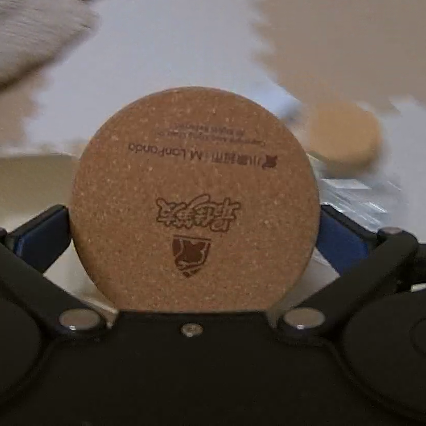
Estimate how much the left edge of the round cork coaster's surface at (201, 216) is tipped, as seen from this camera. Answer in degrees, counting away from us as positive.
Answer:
0
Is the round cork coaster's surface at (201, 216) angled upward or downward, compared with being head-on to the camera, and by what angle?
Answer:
0°
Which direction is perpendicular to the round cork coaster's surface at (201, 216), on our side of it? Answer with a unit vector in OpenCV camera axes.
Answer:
(0.02, -0.01, -1.00)
